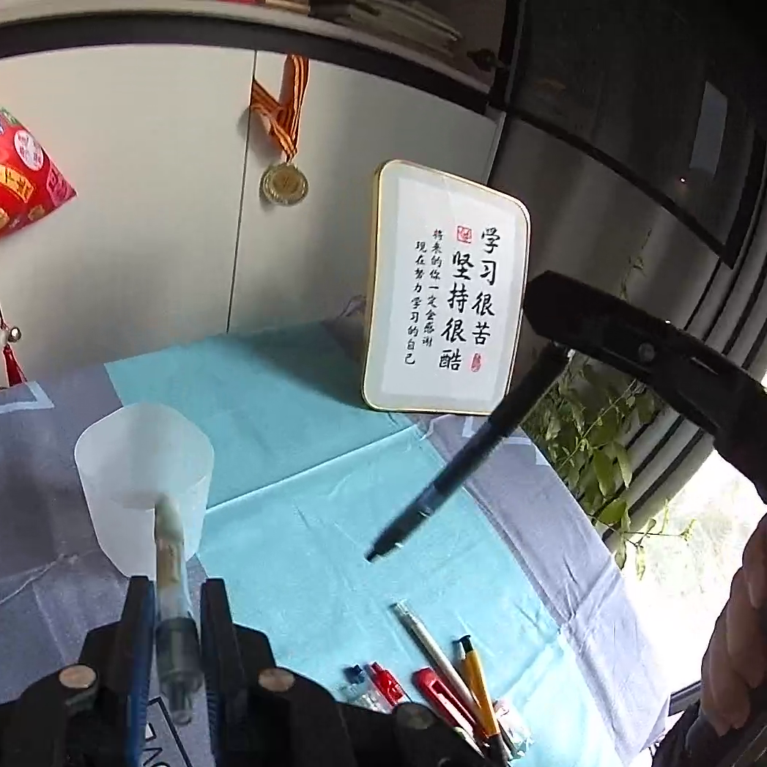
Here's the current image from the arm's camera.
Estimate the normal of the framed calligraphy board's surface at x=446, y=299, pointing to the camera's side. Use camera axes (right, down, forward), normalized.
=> (0.45, 0.29, -0.84)
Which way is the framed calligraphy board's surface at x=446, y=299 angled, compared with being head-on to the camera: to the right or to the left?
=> to the right
